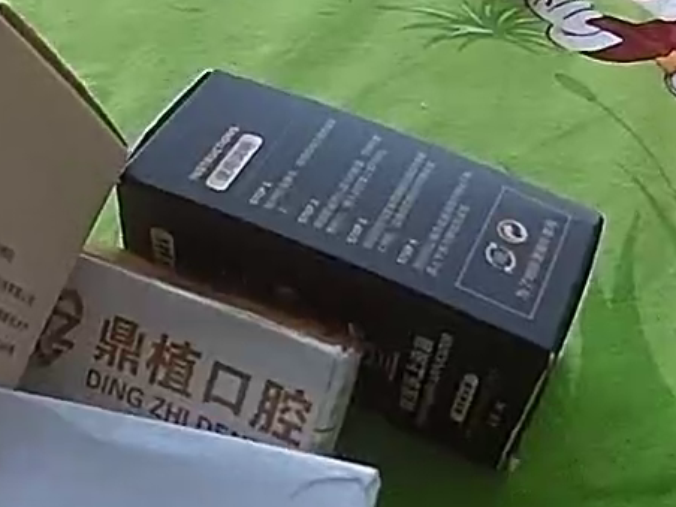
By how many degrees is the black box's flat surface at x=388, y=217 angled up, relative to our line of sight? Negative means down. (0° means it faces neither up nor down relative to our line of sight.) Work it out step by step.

Normal (right, down, forward): [0.10, -0.67, -0.74]
Result: 45

